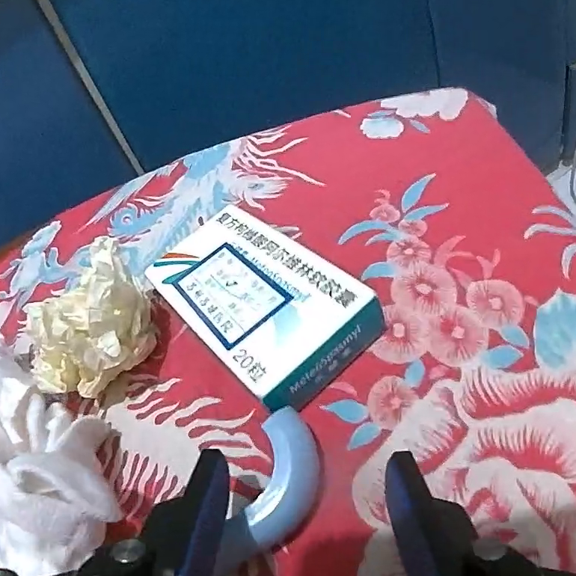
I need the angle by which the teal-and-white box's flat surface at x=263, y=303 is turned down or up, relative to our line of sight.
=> up by 41°
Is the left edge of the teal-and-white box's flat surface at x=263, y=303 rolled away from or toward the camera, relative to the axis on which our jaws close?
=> away
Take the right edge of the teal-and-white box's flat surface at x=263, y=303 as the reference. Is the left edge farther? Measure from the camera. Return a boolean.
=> true
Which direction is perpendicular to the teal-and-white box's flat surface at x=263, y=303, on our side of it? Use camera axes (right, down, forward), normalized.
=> x=-0.30, y=-0.64, z=-0.71
